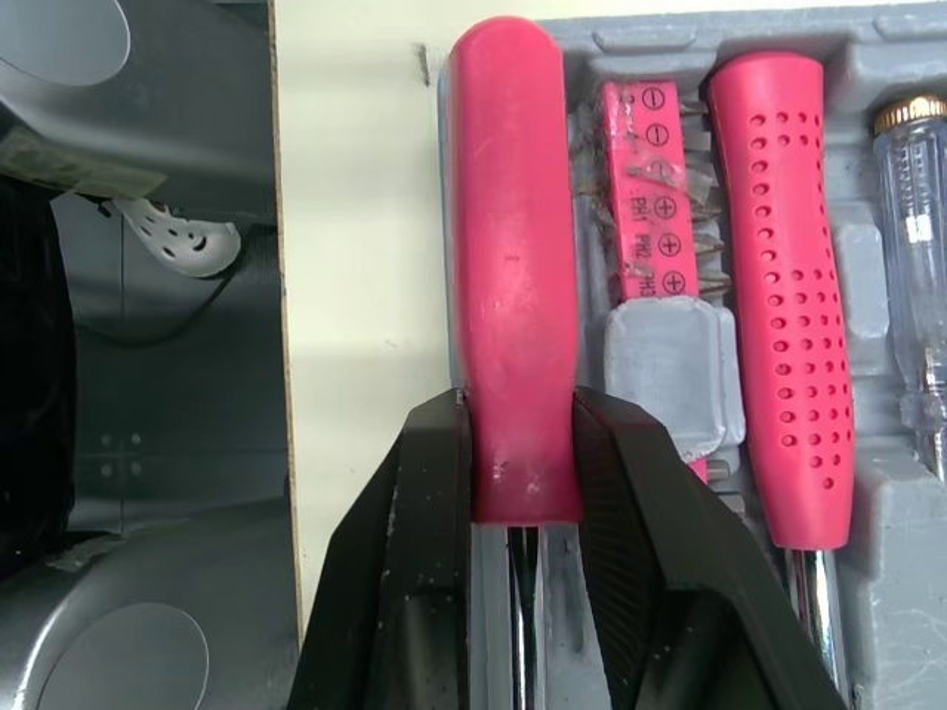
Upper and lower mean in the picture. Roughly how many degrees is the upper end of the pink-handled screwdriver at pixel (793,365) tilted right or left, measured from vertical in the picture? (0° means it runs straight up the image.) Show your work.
Ends: upper (761,51); lower (823,697)
Result: 6 degrees left
